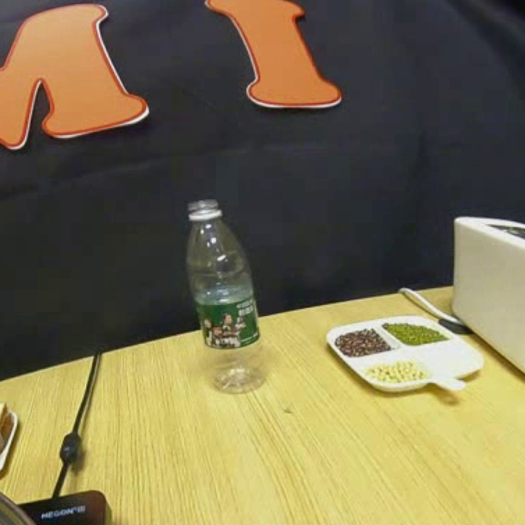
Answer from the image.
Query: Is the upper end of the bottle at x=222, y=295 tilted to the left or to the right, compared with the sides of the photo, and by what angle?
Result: 12 degrees to the left
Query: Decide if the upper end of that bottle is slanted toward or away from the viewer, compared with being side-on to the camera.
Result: Toward the viewer
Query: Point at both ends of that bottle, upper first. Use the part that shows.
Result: x=200, y=200 and x=240, y=392
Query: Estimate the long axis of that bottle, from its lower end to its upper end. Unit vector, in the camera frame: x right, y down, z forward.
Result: [-0.14, -0.98, -0.12]
